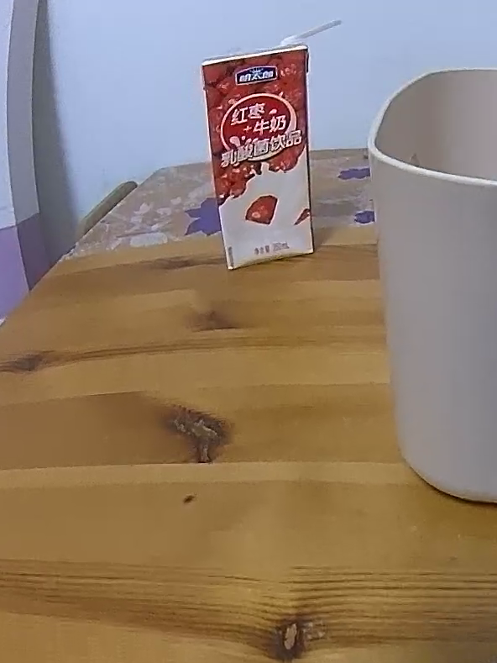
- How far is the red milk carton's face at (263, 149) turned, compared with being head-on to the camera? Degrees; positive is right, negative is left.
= 4
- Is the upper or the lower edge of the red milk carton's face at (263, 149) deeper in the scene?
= The lower edge
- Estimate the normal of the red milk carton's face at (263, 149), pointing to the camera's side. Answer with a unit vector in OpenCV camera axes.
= x=0.08, y=0.51, z=-0.86
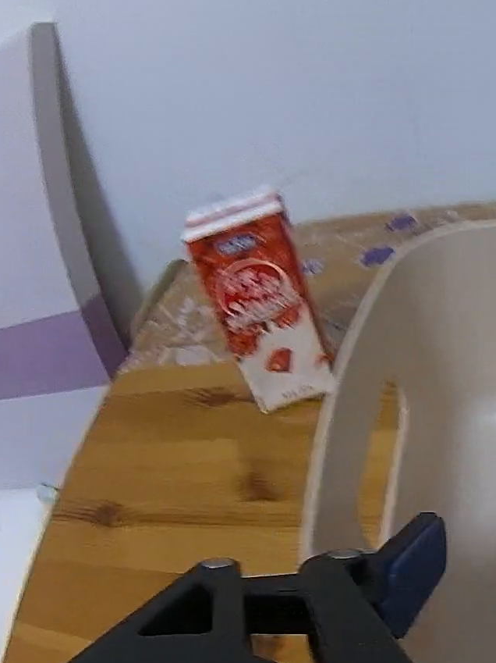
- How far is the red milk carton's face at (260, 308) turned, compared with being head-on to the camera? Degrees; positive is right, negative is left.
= 1
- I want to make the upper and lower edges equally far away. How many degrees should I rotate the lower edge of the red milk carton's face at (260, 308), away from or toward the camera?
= Turn it toward the camera by 33 degrees
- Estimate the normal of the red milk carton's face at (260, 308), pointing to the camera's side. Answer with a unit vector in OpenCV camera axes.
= x=0.00, y=0.57, z=-0.82
